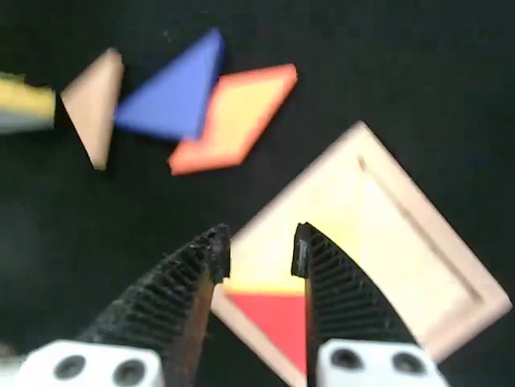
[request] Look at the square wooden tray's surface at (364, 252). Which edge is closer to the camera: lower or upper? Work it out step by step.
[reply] Normal (right, down, forward): x=0.01, y=0.22, z=-0.98
Result: Upper
